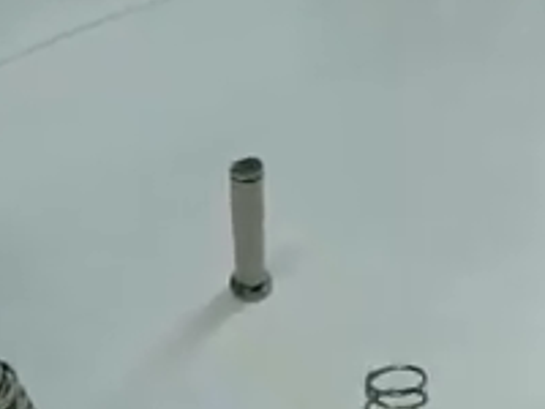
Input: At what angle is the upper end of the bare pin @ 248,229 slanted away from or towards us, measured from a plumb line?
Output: 1° towards us.
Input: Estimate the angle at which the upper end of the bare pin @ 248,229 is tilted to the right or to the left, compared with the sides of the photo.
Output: 3° to the left.
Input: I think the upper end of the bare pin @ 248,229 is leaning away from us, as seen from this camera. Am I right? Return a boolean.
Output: False
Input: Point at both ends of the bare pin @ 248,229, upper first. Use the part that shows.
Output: 245,157 and 252,301
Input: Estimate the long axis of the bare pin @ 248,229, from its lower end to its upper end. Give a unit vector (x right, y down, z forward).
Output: [-0.01, -0.78, -0.63]
